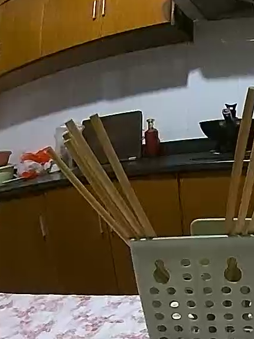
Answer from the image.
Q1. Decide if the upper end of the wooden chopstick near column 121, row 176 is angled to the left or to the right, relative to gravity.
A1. left

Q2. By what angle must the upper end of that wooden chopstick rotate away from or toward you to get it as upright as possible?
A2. turn it 11 degrees away from me

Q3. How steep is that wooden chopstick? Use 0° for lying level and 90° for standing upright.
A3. 67 degrees

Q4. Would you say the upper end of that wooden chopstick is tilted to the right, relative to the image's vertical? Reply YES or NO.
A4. NO

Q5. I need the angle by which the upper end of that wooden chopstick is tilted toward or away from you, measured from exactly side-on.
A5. 15 degrees toward

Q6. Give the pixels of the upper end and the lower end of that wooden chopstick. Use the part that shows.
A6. column 93, row 114 and column 152, row 238

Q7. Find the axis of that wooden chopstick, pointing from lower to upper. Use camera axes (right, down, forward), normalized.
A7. x=-0.44, y=-0.87, z=-0.24

